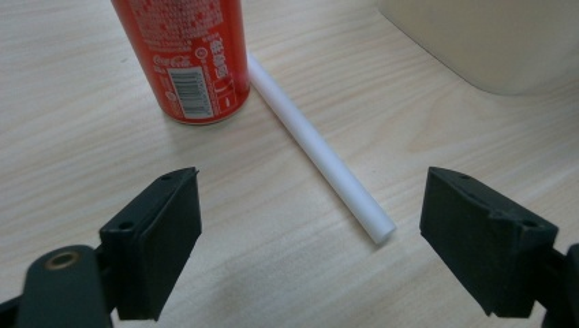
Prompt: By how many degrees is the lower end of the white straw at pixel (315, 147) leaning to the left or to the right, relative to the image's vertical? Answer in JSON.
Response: {"direction": "right", "degrees": 39}

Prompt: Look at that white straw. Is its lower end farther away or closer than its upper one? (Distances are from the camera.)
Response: closer

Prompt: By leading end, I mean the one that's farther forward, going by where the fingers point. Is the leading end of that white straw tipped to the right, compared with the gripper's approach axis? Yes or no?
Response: no

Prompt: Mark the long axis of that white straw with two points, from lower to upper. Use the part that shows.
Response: (388, 238) and (242, 56)

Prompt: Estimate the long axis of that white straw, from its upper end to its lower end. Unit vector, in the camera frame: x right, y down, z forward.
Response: x=0.51, y=0.71, z=-0.48

